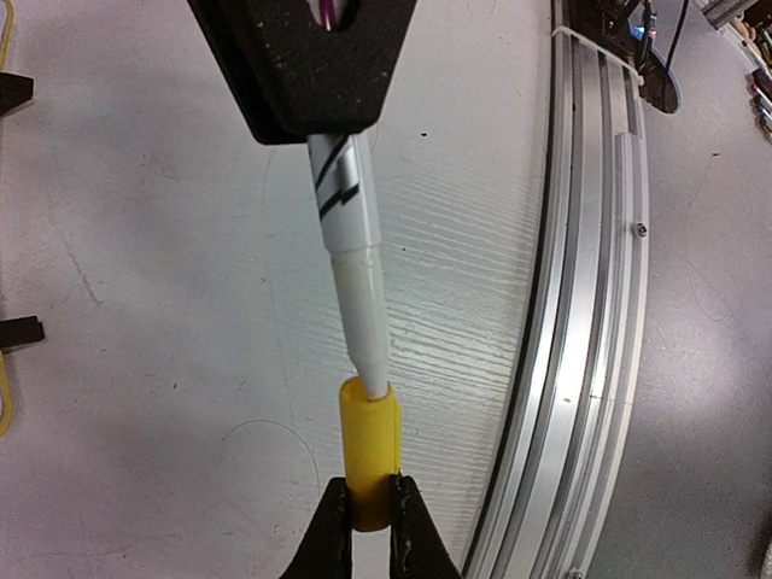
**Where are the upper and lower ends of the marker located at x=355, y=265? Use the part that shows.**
x=334, y=131 and x=377, y=399

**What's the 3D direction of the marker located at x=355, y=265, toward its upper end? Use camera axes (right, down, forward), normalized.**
x=-0.13, y=-0.94, z=-0.30

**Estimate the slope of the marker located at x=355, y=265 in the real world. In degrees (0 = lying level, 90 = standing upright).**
24 degrees.

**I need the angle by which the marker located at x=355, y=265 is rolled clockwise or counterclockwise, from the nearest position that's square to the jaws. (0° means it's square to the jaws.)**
8 degrees CCW.

